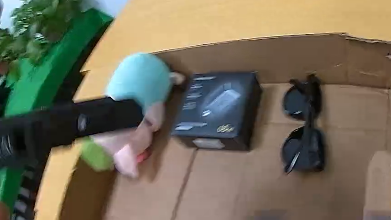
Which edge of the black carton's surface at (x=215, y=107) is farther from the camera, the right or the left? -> left
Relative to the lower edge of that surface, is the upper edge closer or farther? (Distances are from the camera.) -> farther
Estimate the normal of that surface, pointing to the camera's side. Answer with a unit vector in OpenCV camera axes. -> x=-0.48, y=-0.50, z=-0.72
